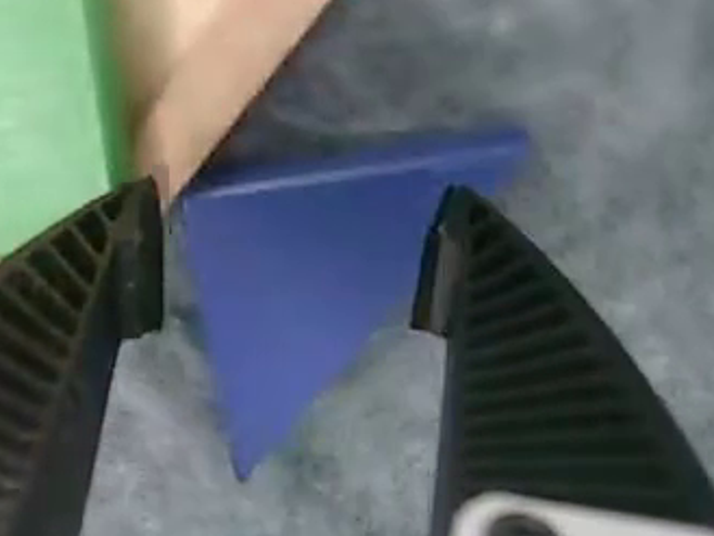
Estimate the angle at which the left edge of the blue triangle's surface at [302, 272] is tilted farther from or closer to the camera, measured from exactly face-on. Closer to the camera by 3 degrees.
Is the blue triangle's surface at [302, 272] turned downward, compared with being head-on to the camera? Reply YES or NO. YES
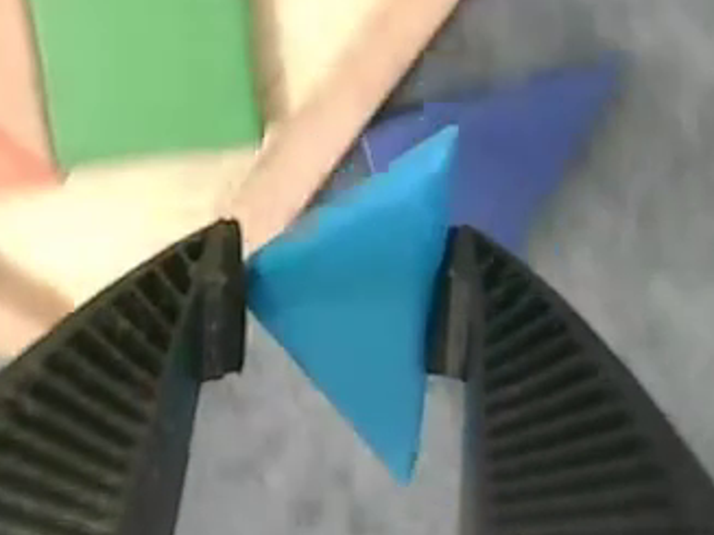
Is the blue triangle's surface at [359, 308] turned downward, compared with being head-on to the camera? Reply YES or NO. YES
